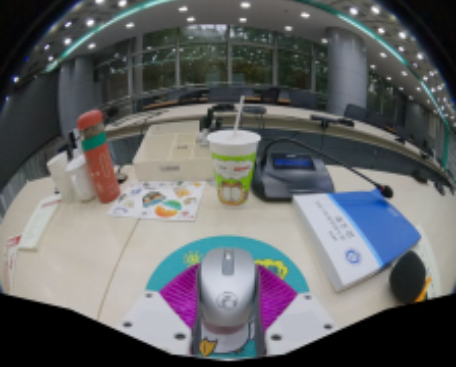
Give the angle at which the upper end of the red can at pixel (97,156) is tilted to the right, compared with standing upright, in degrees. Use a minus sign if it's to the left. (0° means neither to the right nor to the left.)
2
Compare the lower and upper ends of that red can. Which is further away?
Lower
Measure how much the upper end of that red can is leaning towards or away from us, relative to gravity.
3 deg away
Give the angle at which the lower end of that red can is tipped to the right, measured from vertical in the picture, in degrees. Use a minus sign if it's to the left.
14
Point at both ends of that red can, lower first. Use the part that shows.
(111,200) and (89,111)
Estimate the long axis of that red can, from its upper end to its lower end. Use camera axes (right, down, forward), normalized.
[0.02, 0.88, 0.47]
